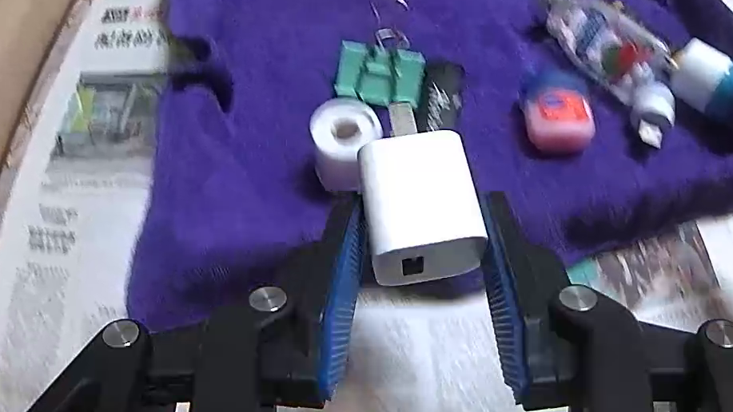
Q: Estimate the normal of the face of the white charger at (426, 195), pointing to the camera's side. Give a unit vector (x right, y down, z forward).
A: [-0.05, -0.36, -0.93]
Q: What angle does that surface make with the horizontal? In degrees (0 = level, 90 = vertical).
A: 7 deg
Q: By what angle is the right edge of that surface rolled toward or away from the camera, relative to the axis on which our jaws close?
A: away by 1 deg
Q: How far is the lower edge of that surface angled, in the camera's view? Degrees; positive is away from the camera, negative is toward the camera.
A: -23
